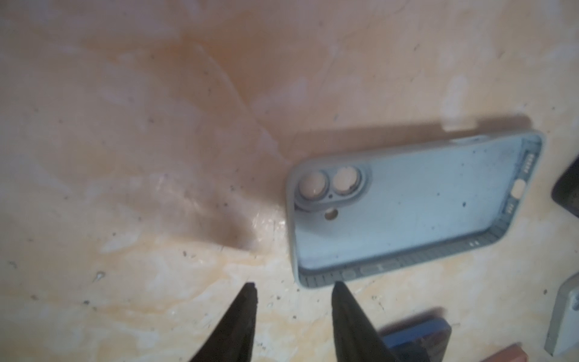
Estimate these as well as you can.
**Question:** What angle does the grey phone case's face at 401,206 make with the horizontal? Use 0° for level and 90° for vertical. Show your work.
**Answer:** Normal (right, down, forward): (0.19, 0.40, -0.90)
Up: (0.19, 0.39, -0.90)
Result: 0 degrees

